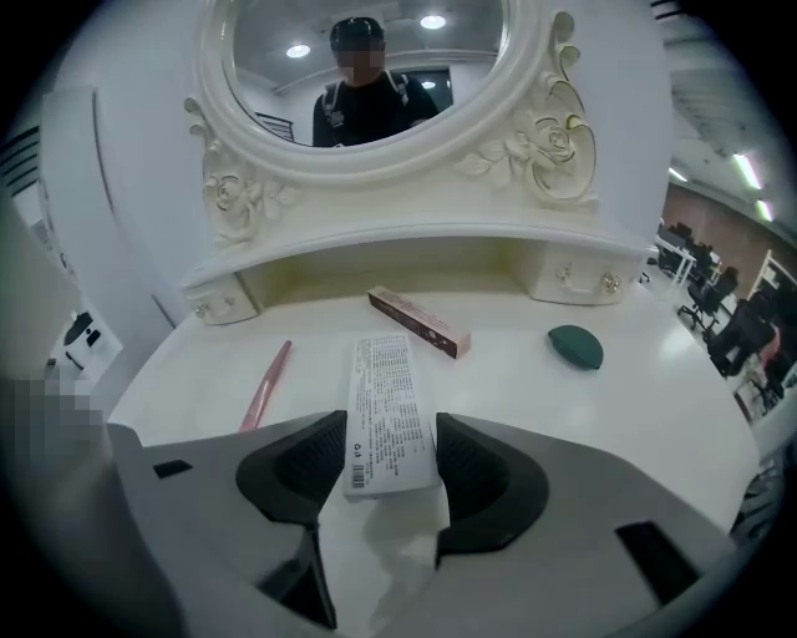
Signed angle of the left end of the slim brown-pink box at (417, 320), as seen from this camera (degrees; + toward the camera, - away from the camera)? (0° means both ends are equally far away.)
-38
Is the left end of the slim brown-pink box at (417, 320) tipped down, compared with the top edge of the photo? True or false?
false
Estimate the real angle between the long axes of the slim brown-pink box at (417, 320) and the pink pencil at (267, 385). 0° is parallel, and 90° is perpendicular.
45 degrees
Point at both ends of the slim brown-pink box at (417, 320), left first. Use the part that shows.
(368, 290) and (467, 352)
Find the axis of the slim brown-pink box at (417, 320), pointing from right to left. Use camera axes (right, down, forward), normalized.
[-0.64, -0.43, 0.64]
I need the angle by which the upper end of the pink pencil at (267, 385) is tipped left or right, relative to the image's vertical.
26 degrees right
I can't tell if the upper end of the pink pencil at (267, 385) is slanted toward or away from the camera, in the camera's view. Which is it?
away
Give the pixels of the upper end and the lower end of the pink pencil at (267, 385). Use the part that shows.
(290, 340) and (246, 434)
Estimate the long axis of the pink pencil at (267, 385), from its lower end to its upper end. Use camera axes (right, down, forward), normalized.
[0.08, -0.69, 0.72]
